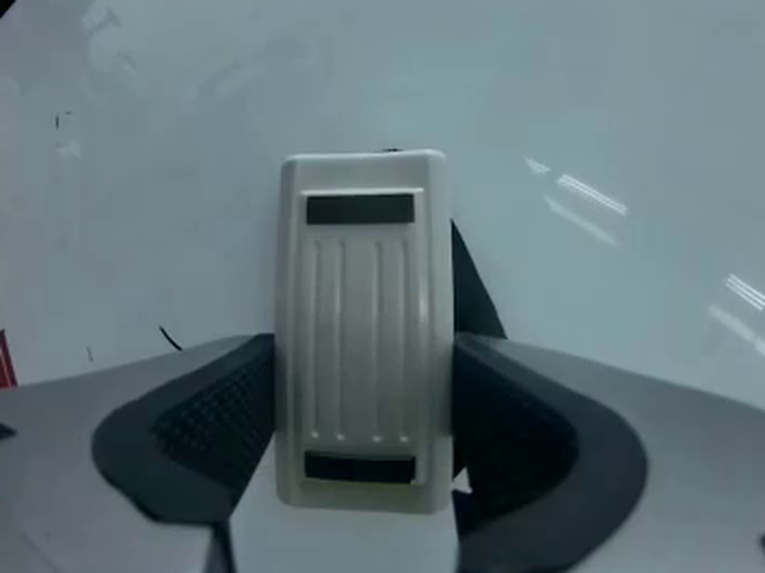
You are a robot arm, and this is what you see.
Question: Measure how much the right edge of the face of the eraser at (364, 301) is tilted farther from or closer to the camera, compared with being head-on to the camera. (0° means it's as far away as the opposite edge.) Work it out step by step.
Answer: Normal (right, down, forward): x=-0.07, y=0.00, z=-1.00
Result: 7 degrees closer

